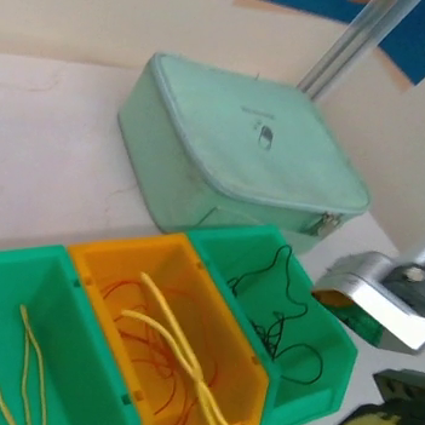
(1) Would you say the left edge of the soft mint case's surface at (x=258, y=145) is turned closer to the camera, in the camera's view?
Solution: Yep.
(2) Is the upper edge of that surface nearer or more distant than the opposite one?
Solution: More distant.
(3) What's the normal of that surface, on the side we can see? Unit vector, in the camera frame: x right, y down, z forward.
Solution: [0.57, -0.60, -0.56]
